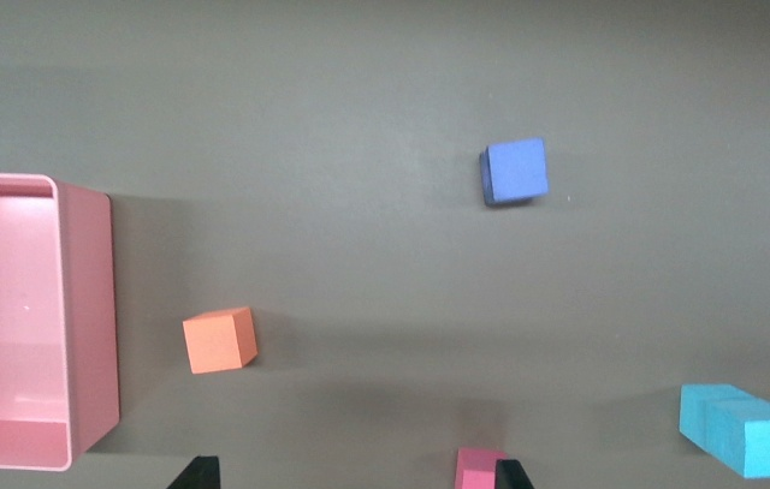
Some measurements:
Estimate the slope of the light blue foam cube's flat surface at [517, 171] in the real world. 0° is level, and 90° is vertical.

2°

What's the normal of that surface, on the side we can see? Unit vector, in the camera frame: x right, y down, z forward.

[-0.09, 0.02, -1.00]

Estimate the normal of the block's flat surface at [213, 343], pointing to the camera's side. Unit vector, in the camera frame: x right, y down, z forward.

[-0.01, 0.00, -1.00]

